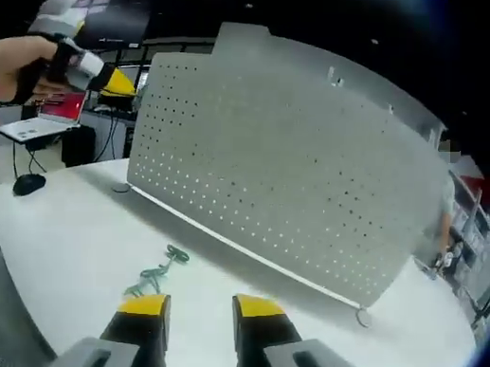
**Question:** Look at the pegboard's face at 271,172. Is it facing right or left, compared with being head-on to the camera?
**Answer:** left

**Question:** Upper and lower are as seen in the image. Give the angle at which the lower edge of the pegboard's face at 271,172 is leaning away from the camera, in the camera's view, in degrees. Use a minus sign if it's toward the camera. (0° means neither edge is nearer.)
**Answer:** 7

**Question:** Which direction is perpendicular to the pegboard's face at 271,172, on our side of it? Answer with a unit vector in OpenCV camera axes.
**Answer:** x=-0.29, y=0.17, z=-0.94

